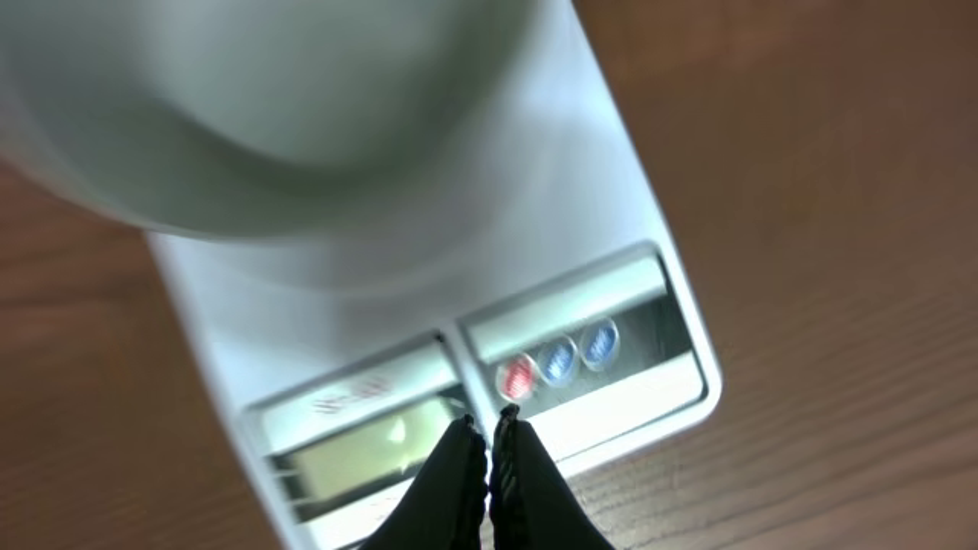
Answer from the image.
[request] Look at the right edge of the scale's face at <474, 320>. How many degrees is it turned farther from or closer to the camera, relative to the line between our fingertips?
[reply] 4° farther
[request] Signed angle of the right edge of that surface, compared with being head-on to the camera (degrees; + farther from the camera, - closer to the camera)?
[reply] 1
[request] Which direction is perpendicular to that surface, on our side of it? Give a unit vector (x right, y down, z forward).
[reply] [0.05, 0.07, -1.00]
